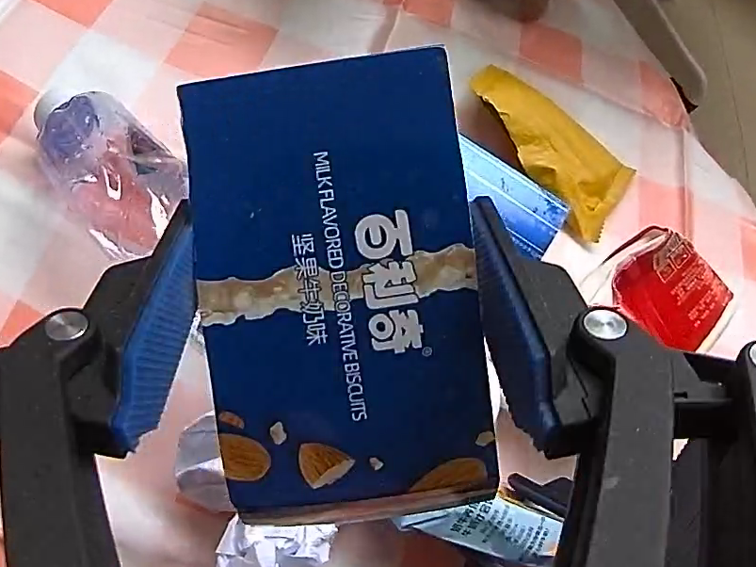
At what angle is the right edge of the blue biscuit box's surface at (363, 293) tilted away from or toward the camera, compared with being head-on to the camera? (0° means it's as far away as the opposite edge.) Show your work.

Normal (right, down, forward): x=0.06, y=0.01, z=-1.00
Result: 2° away.

